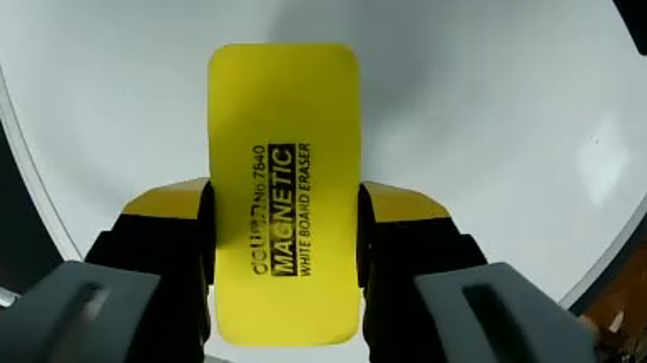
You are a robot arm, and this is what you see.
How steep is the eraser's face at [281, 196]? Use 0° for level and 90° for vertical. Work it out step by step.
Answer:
Normal (right, down, forward): (0.10, 0.15, -0.98)
Up: (0.04, 0.19, -0.98)
Result: 4 deg
